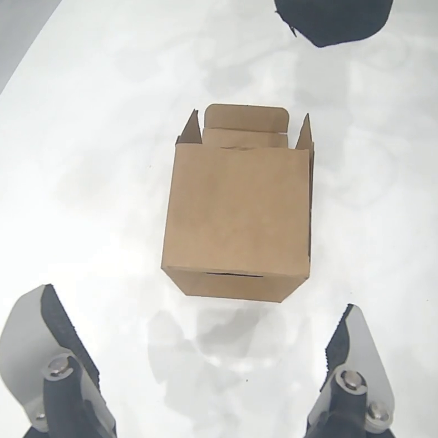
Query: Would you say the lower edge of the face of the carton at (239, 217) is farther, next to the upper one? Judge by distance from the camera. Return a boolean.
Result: false
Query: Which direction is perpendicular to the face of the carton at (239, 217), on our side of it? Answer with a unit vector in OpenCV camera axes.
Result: x=-0.03, y=-0.44, z=-0.90
